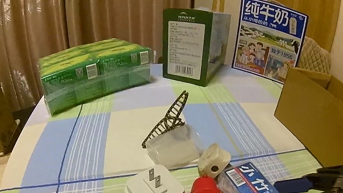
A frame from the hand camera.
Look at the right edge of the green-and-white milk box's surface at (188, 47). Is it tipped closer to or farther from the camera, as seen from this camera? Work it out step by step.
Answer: Normal (right, down, forward): (-0.41, 0.41, -0.82)
Result: Closer
